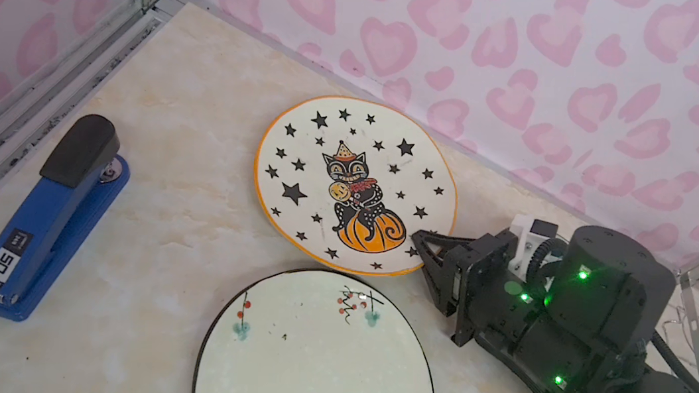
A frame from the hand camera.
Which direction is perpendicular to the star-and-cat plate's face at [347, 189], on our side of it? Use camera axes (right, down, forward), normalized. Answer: [0.32, -0.56, -0.77]
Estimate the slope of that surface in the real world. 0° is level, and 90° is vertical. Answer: 2°.
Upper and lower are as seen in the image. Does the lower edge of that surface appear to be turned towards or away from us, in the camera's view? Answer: Towards.
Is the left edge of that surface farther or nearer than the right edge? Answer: Nearer.
